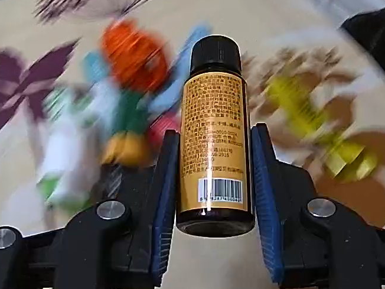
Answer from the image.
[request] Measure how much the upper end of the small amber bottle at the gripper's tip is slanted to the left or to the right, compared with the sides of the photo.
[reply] 0°
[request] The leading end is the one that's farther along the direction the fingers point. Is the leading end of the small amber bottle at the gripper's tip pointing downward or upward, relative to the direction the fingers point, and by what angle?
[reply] 30° up
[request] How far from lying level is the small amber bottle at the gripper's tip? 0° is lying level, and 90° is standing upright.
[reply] 7°
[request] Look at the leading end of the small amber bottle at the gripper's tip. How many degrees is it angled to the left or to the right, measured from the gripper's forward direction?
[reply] 0°
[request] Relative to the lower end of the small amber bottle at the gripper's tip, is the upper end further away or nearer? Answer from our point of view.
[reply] further away
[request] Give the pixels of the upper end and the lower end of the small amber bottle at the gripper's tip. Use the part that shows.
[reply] column 213, row 35 and column 213, row 237
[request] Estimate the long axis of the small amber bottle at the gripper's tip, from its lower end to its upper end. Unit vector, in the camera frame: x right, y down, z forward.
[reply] x=0.04, y=-0.87, z=0.49
